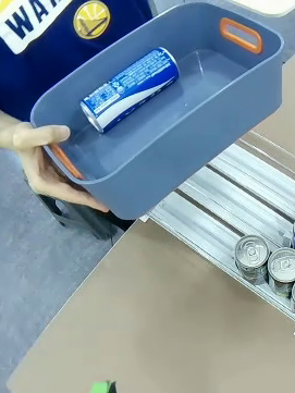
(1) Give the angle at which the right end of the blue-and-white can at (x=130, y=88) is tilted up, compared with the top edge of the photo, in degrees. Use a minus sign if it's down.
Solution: 37
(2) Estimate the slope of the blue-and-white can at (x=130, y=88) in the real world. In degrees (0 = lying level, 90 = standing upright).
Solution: 0 deg.
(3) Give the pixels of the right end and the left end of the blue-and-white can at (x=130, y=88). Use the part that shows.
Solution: (x=173, y=57) and (x=89, y=120)
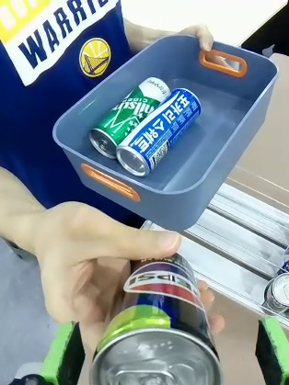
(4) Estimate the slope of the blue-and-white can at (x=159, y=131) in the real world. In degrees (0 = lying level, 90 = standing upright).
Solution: 2 deg.
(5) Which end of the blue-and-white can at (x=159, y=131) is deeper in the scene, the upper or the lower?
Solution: The upper end.
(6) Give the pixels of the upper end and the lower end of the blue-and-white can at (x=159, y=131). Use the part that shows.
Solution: (x=194, y=94) and (x=125, y=168)
